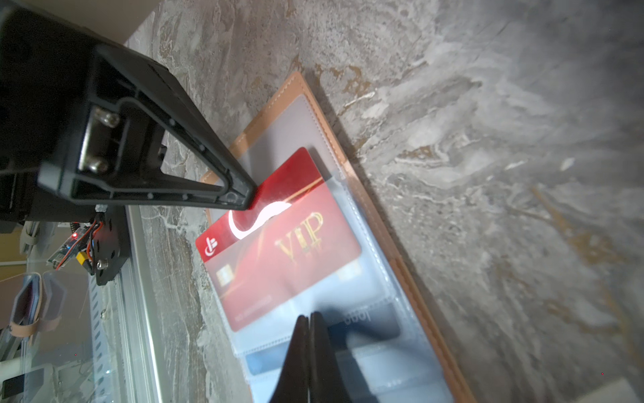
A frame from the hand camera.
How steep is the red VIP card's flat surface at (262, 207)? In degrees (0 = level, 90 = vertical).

2 degrees.

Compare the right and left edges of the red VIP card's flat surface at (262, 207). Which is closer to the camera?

The right edge.

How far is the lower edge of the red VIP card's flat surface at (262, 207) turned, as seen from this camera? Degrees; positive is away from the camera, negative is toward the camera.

-7

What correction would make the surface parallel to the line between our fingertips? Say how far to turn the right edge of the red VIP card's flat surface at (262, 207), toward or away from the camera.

Turn it away from the camera by 31 degrees.

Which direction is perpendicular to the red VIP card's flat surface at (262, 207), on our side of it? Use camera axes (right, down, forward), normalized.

(-0.46, -0.11, -0.88)

